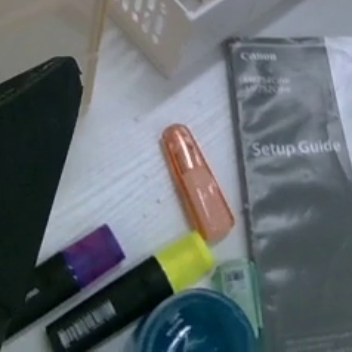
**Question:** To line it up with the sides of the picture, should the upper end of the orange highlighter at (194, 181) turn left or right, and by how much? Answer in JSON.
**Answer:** {"turn": "right", "degrees": 24}

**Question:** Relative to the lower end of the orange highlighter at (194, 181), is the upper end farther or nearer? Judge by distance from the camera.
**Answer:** farther

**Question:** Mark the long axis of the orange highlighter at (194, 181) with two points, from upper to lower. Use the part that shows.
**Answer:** (170, 125) and (220, 239)

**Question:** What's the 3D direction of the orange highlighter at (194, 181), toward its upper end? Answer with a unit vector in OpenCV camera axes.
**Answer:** x=-0.40, y=-0.88, z=0.24

